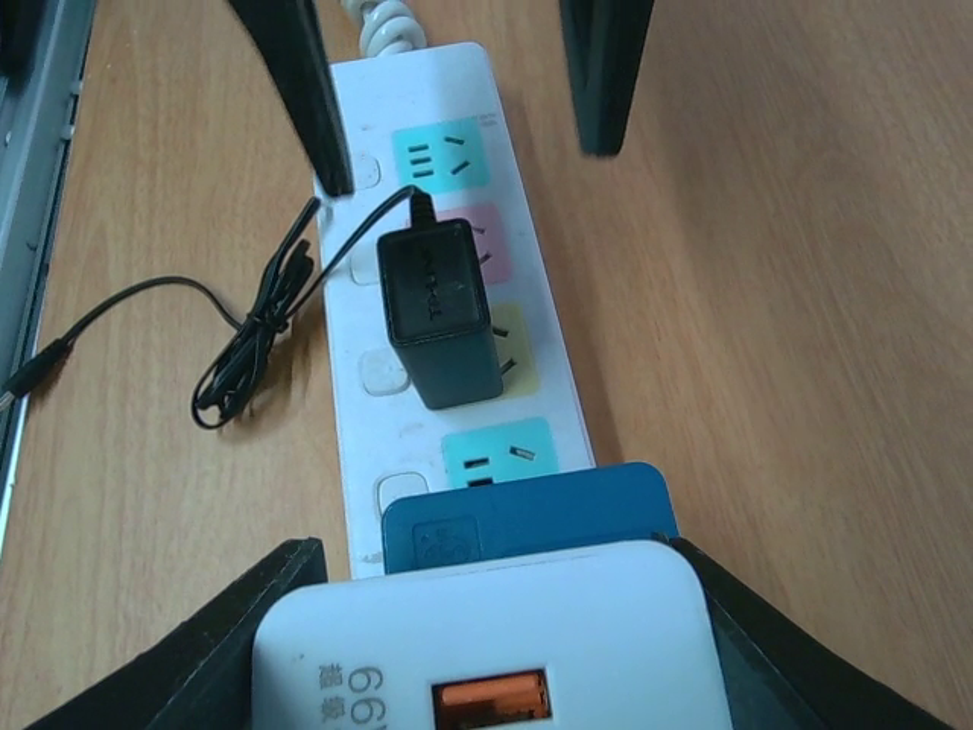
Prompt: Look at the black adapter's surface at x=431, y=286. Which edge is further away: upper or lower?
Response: upper

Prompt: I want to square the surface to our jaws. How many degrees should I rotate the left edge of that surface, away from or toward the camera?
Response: turn it toward the camera by 3°

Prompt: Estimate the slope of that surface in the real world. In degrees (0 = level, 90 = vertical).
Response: 1°

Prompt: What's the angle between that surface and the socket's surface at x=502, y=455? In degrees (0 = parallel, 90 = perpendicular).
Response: 2°

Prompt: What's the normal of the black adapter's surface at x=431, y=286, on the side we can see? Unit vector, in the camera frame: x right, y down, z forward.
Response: [-0.05, -0.37, -0.93]

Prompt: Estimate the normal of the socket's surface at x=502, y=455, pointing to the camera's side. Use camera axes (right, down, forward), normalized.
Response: [-0.05, -0.40, -0.92]

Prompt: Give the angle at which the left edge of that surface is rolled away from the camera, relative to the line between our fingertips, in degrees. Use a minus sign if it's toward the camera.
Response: 3

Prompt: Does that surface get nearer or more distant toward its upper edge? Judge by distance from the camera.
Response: more distant

